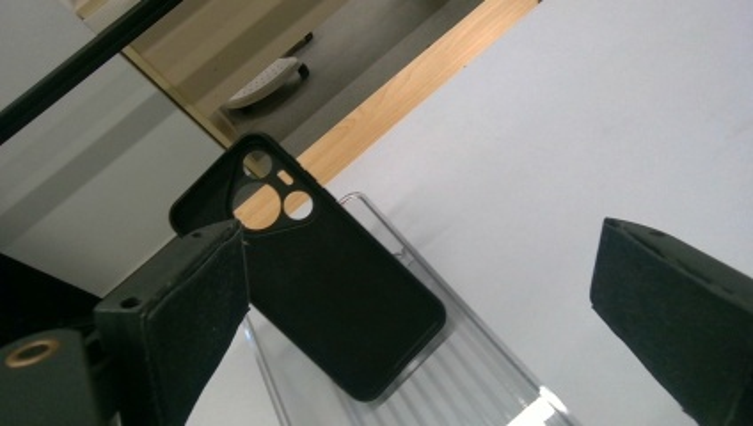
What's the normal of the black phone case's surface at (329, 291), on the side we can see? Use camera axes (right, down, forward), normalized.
[0.06, -0.05, -1.00]
